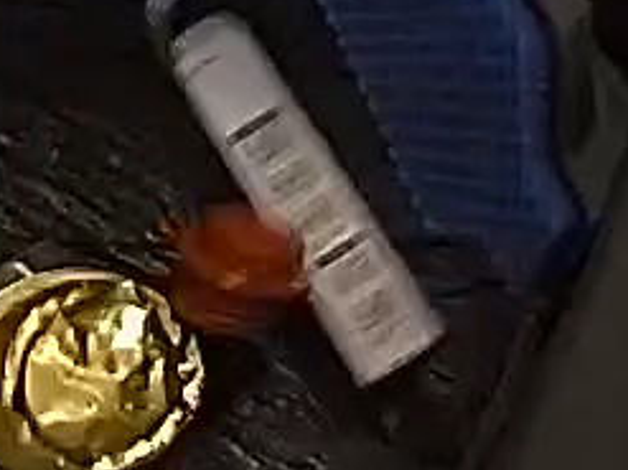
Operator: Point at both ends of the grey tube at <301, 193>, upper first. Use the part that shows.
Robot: <190, 22> and <409, 362>
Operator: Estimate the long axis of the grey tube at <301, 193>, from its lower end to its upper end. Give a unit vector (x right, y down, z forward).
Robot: (-0.54, -0.84, 0.01)
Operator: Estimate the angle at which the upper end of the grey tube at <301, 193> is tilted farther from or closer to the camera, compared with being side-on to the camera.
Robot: Farther from the camera by 2 degrees
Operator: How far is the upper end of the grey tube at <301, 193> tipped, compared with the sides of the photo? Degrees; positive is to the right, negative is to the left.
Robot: -33
